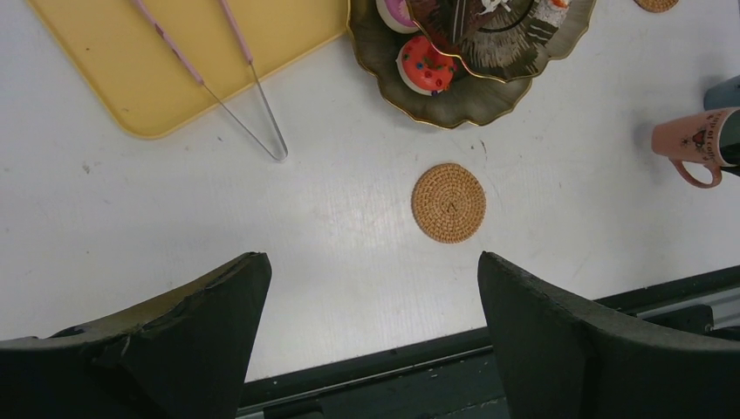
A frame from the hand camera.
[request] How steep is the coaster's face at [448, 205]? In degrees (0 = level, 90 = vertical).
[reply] 1 deg
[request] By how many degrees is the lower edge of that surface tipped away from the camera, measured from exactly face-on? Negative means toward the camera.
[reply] 0
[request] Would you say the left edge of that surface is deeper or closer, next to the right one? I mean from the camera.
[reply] closer
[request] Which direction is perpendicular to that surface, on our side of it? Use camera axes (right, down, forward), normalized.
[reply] x=0.24, y=0.00, z=-0.97
